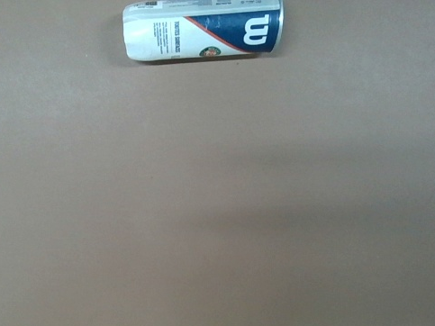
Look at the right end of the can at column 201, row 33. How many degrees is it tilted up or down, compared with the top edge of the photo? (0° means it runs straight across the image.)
2 degrees up
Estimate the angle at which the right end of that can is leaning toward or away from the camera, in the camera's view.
4 degrees away
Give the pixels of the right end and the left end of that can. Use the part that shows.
column 281, row 31 and column 123, row 36
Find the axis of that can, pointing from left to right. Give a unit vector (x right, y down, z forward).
[0.99, 0.00, 0.11]
